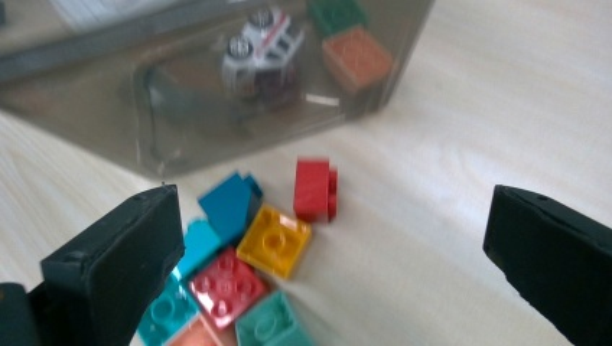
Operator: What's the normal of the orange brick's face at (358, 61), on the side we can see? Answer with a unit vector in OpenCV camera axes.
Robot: x=0.35, y=0.88, z=-0.31
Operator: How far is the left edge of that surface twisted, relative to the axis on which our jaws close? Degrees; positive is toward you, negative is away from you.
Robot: 21
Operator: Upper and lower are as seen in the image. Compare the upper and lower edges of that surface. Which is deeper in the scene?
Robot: lower
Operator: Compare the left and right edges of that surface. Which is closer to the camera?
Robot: left
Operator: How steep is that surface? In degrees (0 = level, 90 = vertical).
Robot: 85°
